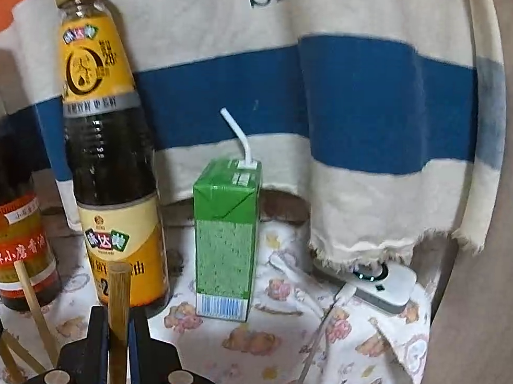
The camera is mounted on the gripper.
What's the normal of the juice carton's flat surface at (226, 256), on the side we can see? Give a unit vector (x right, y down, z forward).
(-0.05, 0.34, -0.94)

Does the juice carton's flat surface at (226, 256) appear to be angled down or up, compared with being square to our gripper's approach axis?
down

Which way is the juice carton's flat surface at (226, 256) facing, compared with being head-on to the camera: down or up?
down

